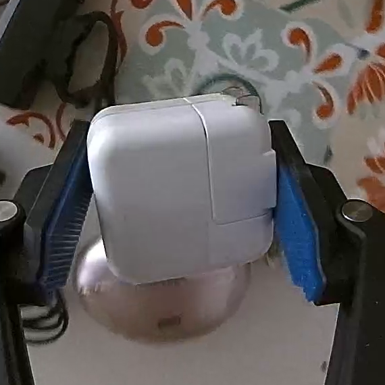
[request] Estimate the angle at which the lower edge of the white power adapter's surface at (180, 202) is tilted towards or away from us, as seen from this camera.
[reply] away from us by 20 degrees
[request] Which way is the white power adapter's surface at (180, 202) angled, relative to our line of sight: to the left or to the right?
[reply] to the right
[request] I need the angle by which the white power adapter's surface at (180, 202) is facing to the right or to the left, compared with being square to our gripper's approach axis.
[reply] to the right by 10 degrees
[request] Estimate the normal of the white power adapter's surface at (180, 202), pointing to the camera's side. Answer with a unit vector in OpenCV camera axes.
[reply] x=0.20, y=0.32, z=-0.93
